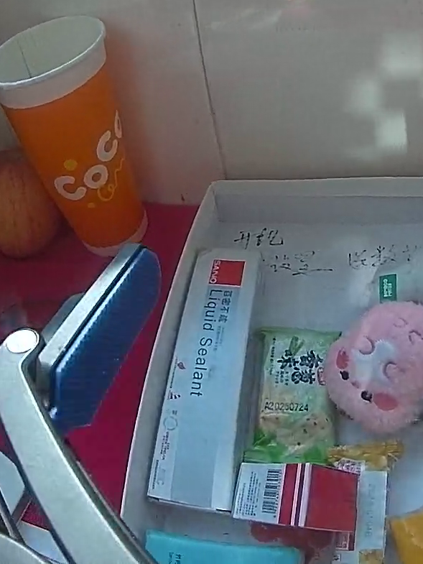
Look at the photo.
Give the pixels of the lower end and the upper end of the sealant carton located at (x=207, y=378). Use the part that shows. (x=189, y=508) and (x=231, y=247)
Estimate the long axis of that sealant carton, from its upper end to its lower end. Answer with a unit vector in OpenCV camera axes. [-0.20, 0.83, -0.53]
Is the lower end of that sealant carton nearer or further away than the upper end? nearer
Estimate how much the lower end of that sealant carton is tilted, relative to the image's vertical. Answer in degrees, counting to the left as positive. 9
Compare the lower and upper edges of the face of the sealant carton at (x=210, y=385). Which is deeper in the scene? the upper edge
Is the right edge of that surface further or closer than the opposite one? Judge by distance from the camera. closer
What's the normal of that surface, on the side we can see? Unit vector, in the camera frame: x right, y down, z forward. [-0.21, -0.56, -0.80]
